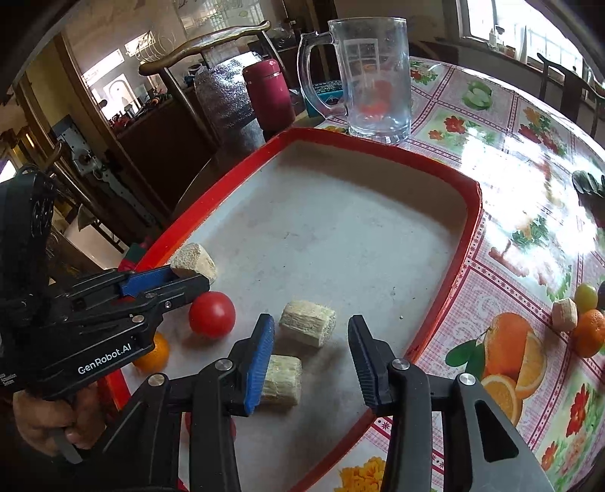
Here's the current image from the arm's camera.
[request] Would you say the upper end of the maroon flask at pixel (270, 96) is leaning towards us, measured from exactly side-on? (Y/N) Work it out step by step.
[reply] Ends: upper (260, 61); lower (279, 132)
Axis, lower to upper (right, down, forward): x=-0.19, y=-0.65, z=-0.74
Result: Y
